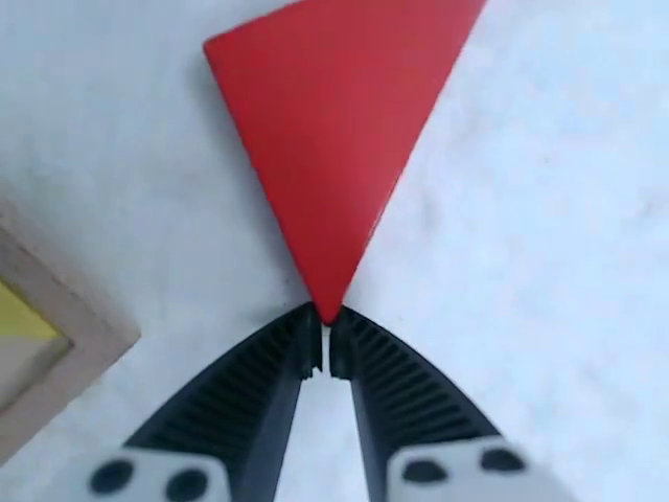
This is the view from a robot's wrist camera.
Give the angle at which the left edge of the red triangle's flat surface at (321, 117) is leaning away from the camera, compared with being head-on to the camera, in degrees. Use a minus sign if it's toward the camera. 0
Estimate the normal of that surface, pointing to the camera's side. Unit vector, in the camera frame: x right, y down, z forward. [0.03, 0.28, -0.96]
